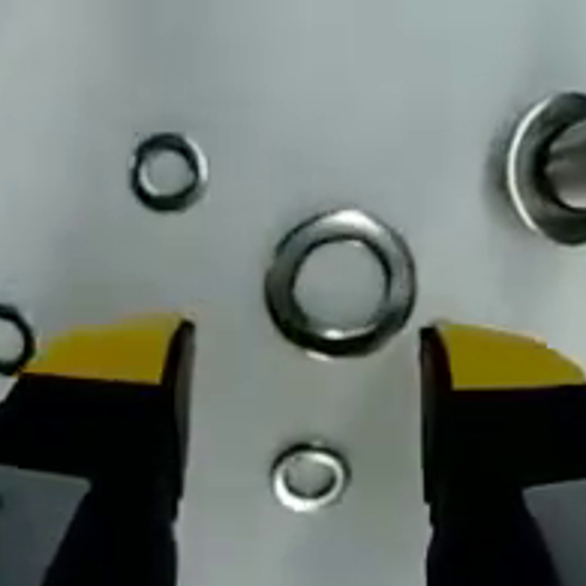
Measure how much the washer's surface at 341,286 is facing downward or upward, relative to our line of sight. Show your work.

Normal (right, down, forward): (0.02, 0.10, -0.99)
Result: 5 degrees downward

